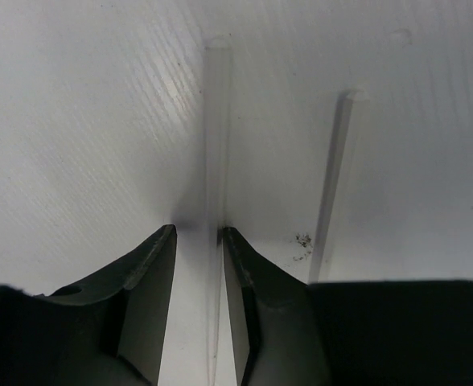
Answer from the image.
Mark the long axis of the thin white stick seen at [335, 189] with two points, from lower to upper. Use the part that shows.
[315, 283] and [356, 90]
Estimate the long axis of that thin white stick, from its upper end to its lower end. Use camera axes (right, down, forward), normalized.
x=-0.02, y=0.85, z=0.52
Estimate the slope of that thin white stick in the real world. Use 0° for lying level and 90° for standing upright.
0 deg
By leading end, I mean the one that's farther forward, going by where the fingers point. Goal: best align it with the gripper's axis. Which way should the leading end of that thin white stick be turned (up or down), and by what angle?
Turn it down by 72 deg
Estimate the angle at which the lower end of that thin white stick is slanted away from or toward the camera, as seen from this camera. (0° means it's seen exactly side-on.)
Away from the camera by 32 deg
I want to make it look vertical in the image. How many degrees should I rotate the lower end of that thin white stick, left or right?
Turn it right by 12 deg
